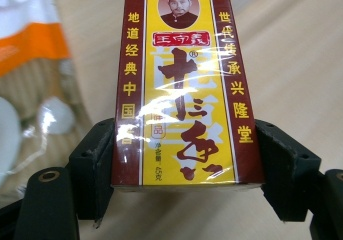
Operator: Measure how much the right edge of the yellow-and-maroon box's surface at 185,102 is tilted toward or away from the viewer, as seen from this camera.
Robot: 6° away from the viewer
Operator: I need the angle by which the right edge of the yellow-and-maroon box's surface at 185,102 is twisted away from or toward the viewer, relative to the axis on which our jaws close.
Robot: 0°
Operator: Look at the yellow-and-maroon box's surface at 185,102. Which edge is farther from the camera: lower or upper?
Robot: The upper edge
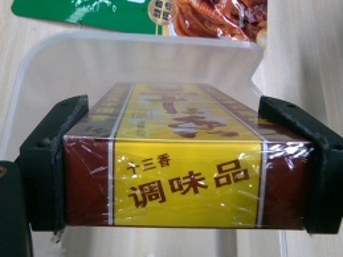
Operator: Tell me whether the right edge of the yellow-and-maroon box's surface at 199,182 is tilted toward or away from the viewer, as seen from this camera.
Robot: Away from the viewer
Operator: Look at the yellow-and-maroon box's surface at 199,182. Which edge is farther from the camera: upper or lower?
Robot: The lower edge
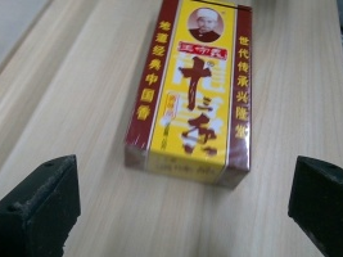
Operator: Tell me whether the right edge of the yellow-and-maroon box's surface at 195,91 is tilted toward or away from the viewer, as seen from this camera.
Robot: Away from the viewer
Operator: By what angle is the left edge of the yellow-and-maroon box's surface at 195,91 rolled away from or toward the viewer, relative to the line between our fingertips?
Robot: 5° toward the viewer
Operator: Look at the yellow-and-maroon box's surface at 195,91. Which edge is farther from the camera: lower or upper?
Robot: The upper edge
